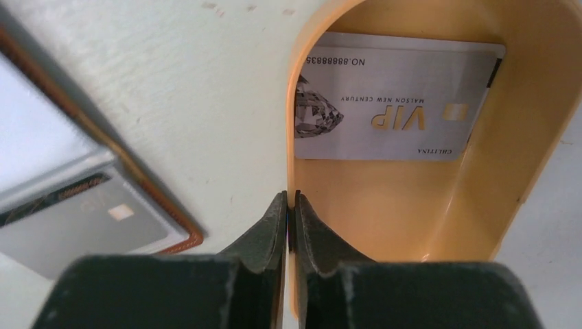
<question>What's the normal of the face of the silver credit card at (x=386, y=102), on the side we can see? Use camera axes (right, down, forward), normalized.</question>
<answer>[0.08, 0.54, -0.84]</answer>
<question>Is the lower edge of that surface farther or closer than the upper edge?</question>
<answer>farther</answer>
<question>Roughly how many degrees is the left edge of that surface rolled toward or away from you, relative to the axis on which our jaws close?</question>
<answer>5 degrees toward me</answer>
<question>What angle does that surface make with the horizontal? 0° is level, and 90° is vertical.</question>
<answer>3 degrees</answer>
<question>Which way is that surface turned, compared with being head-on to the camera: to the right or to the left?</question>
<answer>to the right</answer>
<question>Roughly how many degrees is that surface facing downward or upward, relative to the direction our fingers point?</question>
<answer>19 degrees upward</answer>
